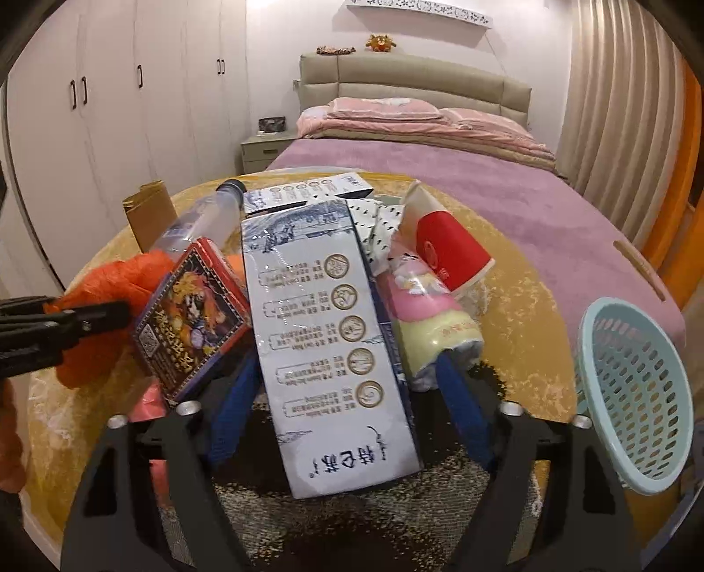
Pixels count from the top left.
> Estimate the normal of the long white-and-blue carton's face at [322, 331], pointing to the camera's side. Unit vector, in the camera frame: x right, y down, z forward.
(0.08, -0.32, -0.95)
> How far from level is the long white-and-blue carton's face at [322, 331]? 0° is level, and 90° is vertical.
27°
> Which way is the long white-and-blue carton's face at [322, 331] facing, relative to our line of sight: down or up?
up
